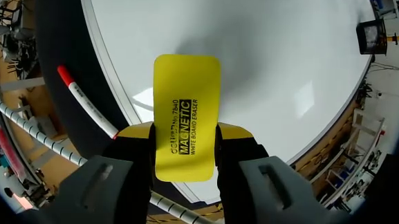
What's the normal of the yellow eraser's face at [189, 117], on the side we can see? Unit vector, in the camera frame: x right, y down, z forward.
[0.11, 0.26, -0.96]
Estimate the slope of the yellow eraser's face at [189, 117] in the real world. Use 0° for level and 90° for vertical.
7°
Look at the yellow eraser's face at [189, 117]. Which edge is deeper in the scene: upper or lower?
the lower edge
